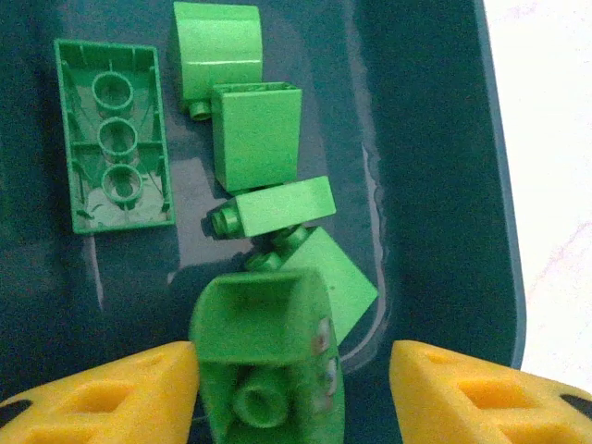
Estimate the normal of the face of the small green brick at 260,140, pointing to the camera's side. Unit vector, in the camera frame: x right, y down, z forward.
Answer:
[0.42, 0.48, -0.77]
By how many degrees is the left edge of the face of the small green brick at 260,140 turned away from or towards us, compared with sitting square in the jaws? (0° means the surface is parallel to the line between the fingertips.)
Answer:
24° towards
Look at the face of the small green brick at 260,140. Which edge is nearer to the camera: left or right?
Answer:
Left
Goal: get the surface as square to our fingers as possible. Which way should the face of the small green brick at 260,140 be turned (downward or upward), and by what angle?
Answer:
Turn it 6° up
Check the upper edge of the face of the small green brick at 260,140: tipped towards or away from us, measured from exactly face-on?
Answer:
Towards
